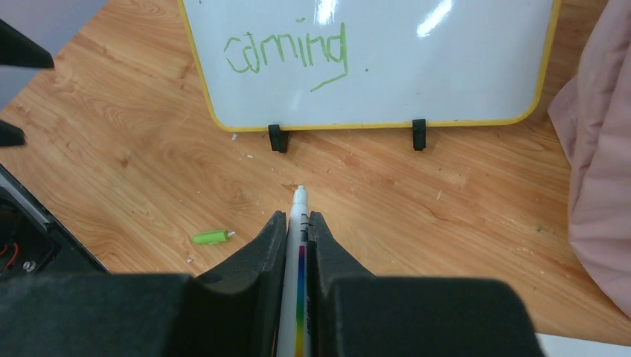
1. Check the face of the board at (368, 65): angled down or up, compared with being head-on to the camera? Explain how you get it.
Normal (right, down, forward): [-0.24, 0.50, -0.83]
Result: down
